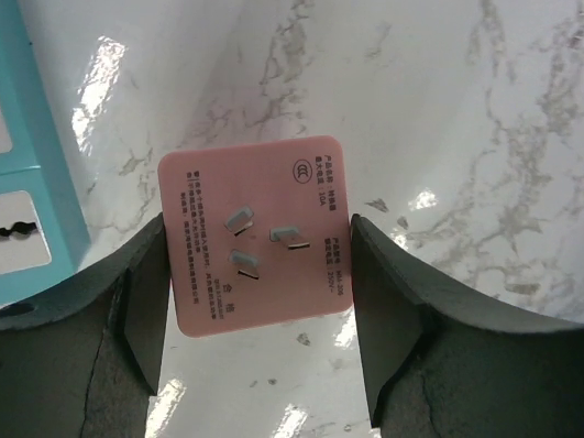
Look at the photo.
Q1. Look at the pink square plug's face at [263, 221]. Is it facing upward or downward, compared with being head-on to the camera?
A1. Downward

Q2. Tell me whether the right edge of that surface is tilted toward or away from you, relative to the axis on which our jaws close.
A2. Away from me

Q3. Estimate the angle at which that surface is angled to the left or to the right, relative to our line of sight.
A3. To the right by 9°

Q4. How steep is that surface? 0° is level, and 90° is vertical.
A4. 14°

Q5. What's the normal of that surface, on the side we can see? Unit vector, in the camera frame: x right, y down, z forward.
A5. (0.23, 0.15, -0.96)

